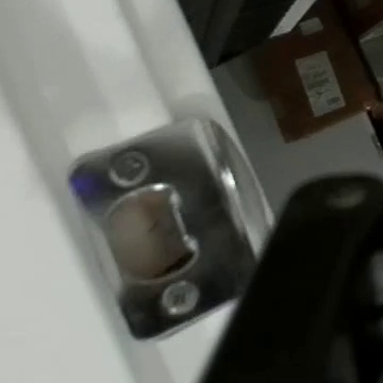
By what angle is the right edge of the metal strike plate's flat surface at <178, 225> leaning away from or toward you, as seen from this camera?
3 degrees away from me
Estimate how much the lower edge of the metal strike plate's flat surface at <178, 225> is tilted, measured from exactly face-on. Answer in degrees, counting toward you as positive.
7
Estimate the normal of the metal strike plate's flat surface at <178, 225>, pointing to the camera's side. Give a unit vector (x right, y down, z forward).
(0.06, -0.16, -0.99)
